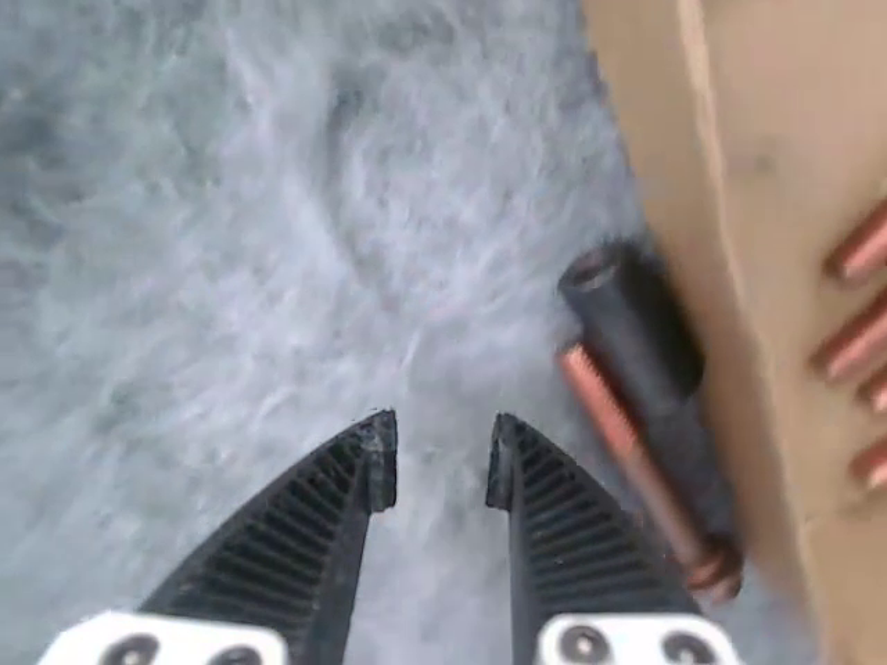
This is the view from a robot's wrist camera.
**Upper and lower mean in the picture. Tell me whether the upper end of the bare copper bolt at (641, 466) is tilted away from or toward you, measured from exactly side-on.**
toward

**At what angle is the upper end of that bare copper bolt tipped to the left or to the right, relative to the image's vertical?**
left by 33°

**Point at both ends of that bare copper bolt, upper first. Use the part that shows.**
(566, 350) and (727, 600)

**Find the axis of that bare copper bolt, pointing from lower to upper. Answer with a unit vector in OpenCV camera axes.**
x=-0.56, y=-0.80, z=-0.22

